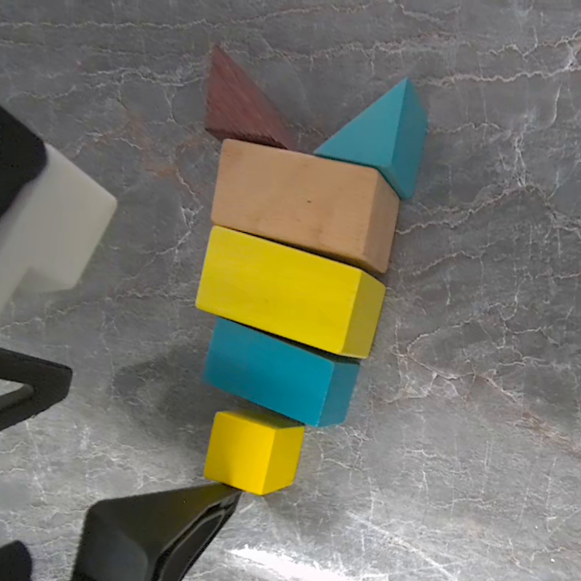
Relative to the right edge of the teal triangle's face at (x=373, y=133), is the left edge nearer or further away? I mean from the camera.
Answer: Further away
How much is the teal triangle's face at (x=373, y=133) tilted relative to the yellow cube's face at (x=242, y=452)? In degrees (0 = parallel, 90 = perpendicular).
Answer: 2 degrees
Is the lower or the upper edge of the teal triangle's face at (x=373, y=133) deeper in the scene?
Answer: Upper
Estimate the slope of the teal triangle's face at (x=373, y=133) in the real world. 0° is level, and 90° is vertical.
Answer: 3 degrees
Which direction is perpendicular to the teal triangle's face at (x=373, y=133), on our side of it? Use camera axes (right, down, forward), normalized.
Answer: (-0.44, -0.13, -0.89)
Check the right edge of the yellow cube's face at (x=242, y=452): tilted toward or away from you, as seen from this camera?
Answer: Toward
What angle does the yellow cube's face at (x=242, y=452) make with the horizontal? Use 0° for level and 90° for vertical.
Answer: 4 degrees
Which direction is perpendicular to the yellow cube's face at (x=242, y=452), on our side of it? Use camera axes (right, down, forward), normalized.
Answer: (-0.44, -0.10, -0.89)
